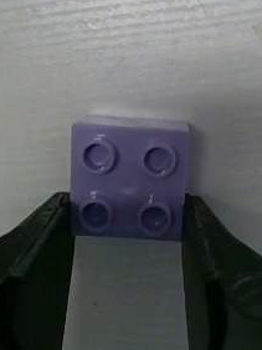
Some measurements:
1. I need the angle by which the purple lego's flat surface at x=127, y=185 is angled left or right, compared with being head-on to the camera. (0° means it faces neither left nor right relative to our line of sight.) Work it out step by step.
Normal (right, down, forward): (-0.01, 0.10, -1.00)
Result: 1 deg left
